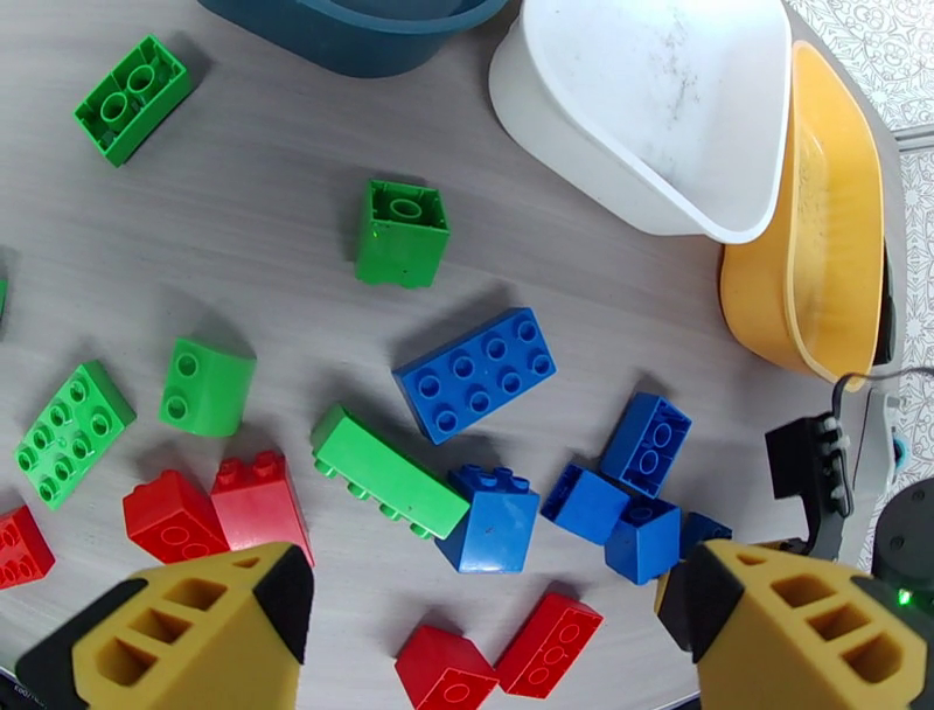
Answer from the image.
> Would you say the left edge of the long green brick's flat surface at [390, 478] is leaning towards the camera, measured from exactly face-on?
yep
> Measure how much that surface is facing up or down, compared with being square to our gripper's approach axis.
up by 25 degrees
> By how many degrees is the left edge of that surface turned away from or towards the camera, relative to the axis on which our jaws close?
towards by 24 degrees
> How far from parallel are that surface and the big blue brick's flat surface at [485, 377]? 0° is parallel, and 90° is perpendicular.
2 degrees
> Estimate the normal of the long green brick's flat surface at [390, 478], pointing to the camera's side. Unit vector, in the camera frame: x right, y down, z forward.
(0.38, 0.05, -0.92)
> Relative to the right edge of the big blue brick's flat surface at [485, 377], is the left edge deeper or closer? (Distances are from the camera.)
closer
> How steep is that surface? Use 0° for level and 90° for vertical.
3 degrees
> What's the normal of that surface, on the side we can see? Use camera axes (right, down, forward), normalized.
(0.37, 0.01, -0.93)
